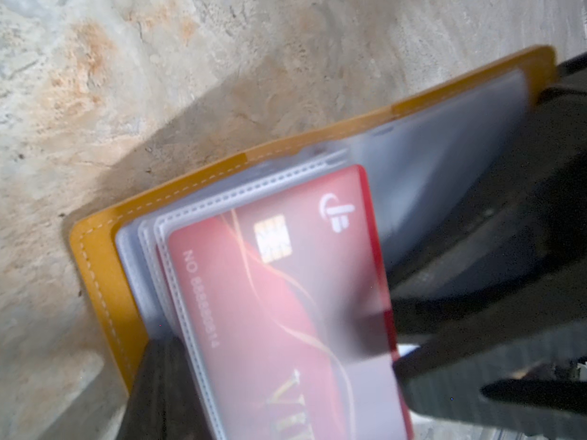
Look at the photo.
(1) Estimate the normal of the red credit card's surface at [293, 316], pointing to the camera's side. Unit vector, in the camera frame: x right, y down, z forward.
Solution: (0.46, 0.26, -0.85)
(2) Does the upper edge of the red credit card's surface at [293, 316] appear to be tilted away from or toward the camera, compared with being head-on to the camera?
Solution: toward
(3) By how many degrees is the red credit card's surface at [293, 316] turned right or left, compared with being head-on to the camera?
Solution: right by 30 deg
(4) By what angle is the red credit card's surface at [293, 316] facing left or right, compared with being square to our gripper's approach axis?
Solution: right by 5 deg
